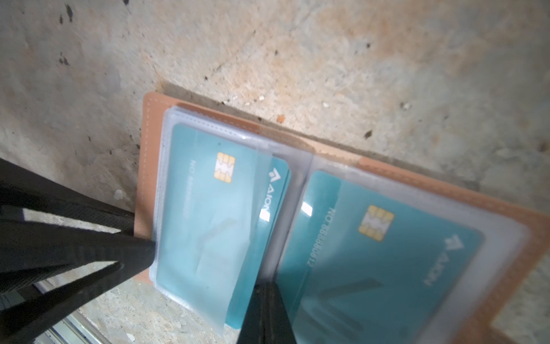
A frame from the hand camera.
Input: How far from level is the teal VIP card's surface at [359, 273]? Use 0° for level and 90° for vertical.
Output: 1 degree.
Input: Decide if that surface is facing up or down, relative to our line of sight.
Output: Down.
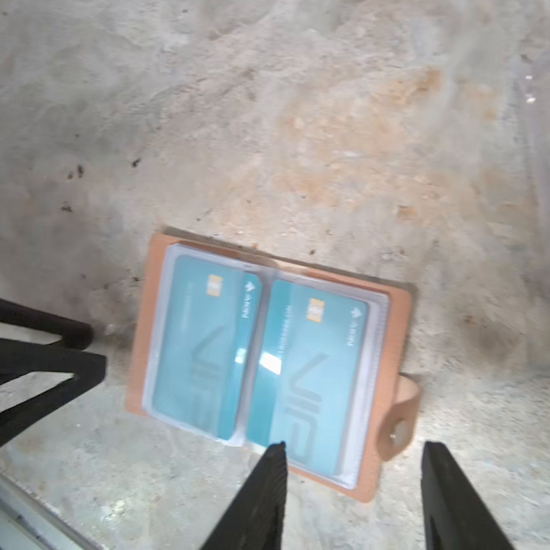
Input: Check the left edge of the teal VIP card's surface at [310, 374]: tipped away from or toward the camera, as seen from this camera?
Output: Away.
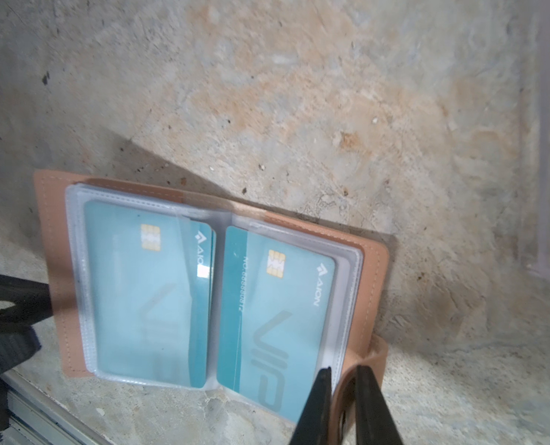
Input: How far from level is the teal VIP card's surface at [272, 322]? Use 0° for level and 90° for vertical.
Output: 4 degrees.
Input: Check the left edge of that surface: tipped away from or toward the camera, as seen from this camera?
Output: Away.
